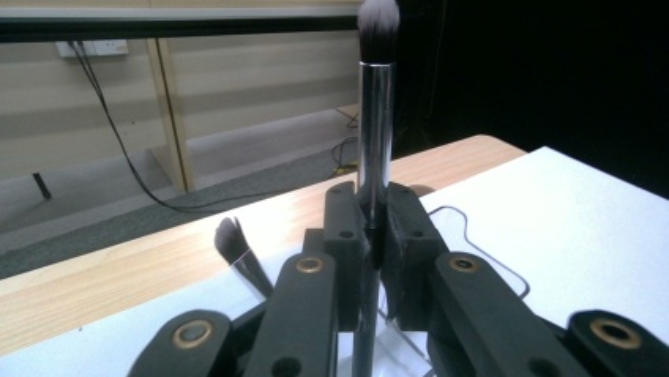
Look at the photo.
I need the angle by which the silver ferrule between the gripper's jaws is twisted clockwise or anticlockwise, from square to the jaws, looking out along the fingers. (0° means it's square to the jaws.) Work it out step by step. Ends: lower (371, 228); upper (379, 63)
Axis, upper to lower (right, down, forward): (-0.01, 0.94, 0.35)
Fingers: (0.00, -0.30, 0.95)
Result: 0 degrees.
